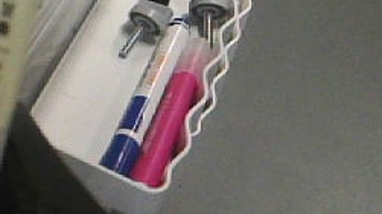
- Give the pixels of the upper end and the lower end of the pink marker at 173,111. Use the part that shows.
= 203,38 and 143,185
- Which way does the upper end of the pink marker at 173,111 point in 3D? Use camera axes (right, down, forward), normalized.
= (0.26, -0.64, 0.72)
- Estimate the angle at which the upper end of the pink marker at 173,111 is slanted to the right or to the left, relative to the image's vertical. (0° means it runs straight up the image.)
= To the right by 22°
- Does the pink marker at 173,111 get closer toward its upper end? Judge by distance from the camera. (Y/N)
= N
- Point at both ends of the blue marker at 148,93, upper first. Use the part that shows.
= 183,16 and 113,172
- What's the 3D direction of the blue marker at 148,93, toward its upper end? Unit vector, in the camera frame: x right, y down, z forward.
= (0.26, -0.65, 0.71)
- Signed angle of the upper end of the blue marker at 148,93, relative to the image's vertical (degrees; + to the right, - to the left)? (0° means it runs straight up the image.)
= 24
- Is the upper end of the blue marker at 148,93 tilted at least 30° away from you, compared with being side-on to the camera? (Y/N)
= Y
